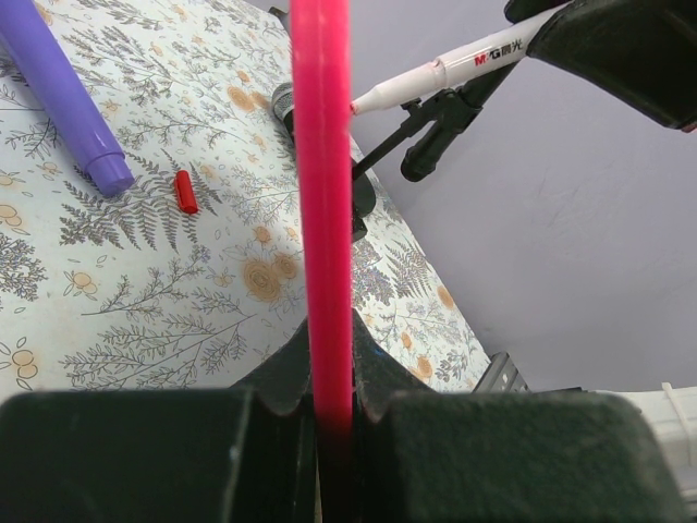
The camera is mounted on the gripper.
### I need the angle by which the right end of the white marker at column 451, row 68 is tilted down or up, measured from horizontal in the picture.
up by 23°

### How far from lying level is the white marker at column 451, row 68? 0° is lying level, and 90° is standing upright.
60°

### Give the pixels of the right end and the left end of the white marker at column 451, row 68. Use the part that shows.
column 569, row 17 and column 352, row 111

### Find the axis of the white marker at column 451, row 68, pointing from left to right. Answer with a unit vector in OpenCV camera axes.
[0.92, -0.38, -0.07]

